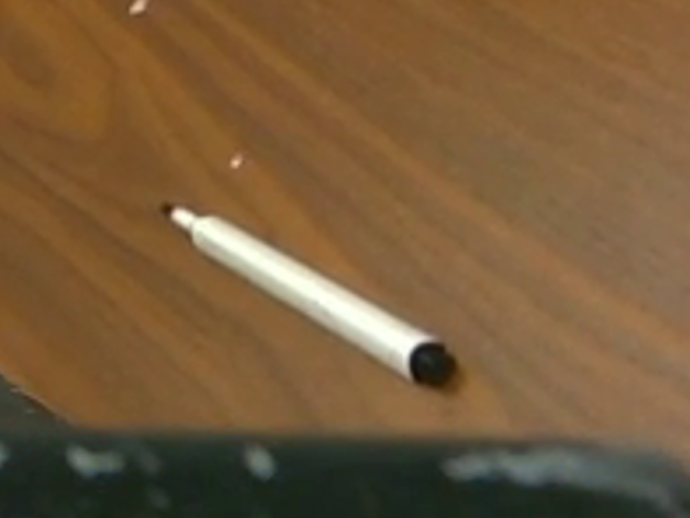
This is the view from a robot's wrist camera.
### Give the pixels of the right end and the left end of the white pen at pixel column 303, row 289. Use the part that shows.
column 451, row 379 and column 166, row 207

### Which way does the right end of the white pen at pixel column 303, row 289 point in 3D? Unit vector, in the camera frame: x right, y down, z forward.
[0.70, 0.40, -0.59]

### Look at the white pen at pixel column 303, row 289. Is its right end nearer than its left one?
Yes

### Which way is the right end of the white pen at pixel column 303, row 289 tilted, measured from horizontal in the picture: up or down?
Down

